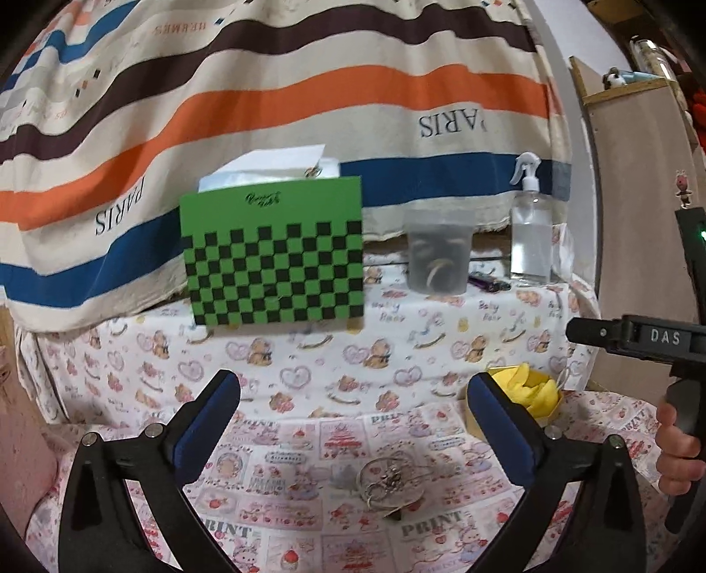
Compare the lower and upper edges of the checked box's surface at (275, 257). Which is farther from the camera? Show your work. Normal (right, down, forward): [0.13, 0.27, -0.96]
Result: lower
